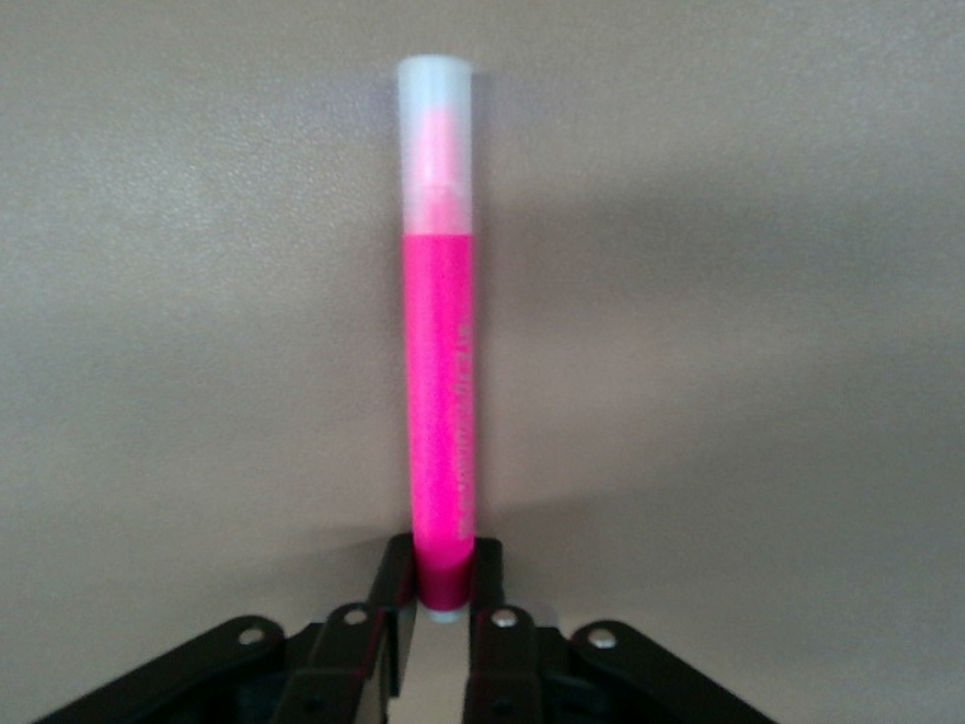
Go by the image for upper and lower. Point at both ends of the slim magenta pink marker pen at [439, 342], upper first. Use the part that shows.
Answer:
[435, 57] and [443, 619]
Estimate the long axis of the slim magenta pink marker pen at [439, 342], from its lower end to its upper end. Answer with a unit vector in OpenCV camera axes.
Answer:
[0.00, -0.98, -0.21]
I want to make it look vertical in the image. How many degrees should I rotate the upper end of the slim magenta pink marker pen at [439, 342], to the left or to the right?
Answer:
turn it 1° right
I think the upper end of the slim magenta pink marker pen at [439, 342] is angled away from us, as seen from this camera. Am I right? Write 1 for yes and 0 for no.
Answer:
0
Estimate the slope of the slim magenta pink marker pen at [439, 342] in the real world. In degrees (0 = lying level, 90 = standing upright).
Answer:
2°
